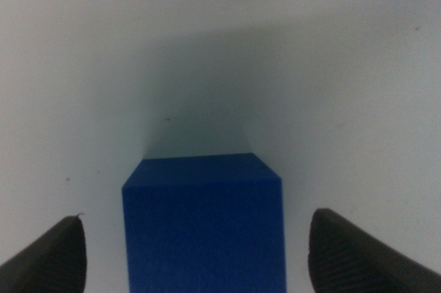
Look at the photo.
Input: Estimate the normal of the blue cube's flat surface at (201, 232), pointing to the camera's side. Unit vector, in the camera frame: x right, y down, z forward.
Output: x=0.05, y=0.12, z=-0.99
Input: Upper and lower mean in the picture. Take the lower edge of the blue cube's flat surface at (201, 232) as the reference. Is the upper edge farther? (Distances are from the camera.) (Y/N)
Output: N
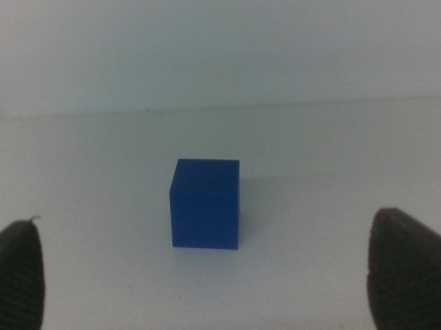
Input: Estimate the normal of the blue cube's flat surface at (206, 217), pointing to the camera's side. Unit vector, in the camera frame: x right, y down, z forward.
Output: x=-0.05, y=0.50, z=-0.86
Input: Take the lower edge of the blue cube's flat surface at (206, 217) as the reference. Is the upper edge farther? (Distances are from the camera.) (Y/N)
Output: N
